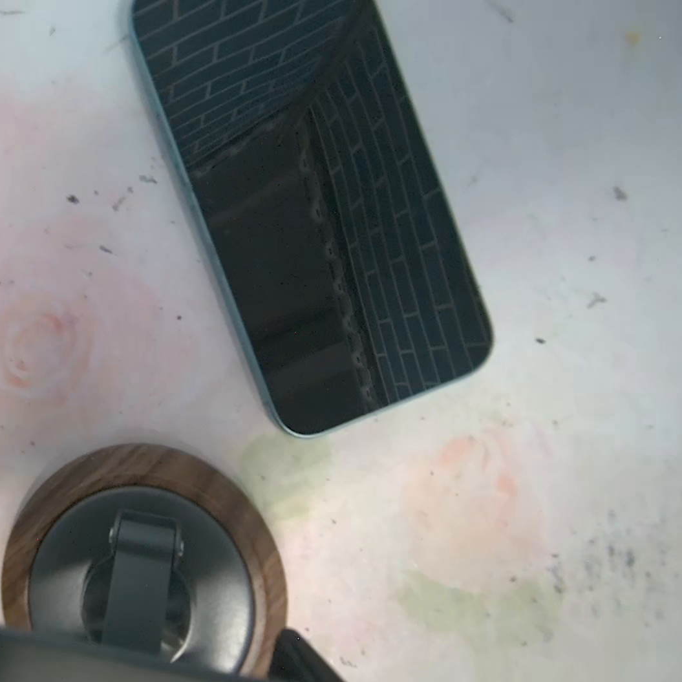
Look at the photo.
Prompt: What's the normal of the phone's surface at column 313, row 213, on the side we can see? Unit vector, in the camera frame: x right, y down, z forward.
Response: (0.39, -0.08, -0.92)

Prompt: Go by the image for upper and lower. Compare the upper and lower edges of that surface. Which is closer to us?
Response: the lower edge

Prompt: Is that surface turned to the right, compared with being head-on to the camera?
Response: yes

